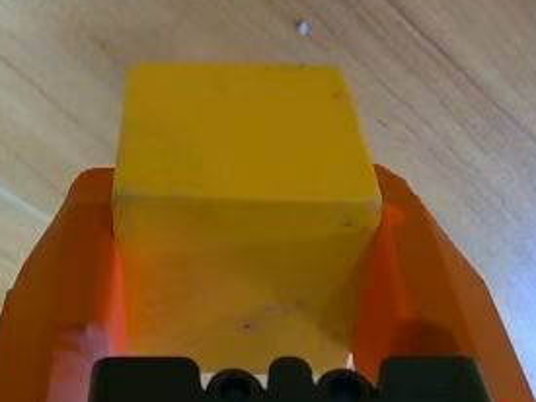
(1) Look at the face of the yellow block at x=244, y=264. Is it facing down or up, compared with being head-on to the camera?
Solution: down
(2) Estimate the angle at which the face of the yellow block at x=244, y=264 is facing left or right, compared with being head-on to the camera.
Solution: 1° right
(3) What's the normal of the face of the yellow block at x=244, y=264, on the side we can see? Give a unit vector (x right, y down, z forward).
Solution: [0.04, 0.66, -0.75]
